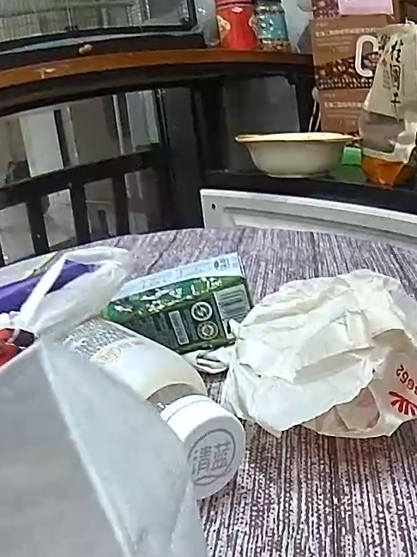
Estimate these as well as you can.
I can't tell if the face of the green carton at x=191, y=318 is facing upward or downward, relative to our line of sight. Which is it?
Downward.
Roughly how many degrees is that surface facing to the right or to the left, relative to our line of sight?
To the left by 1°.
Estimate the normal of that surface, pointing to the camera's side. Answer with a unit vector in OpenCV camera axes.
(0.01, 0.30, -0.95)
